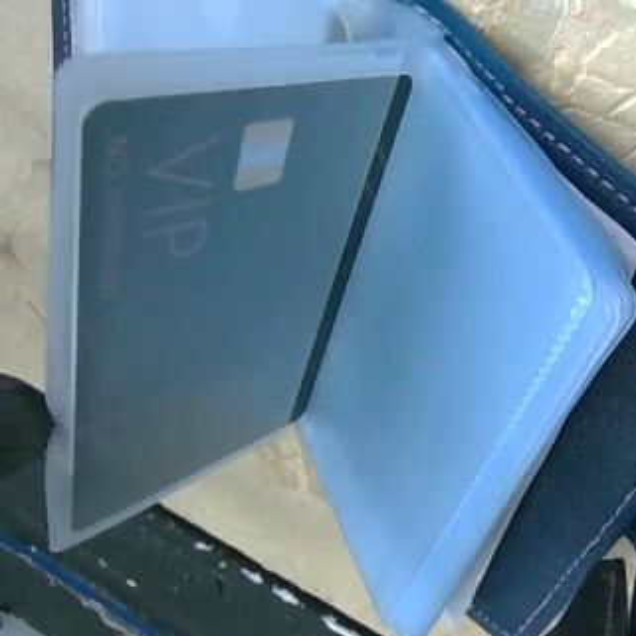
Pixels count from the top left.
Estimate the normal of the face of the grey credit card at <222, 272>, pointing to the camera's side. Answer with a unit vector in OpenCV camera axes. (0.63, 0.60, -0.49)
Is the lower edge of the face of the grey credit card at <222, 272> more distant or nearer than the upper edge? more distant
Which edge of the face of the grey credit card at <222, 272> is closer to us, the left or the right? the left edge
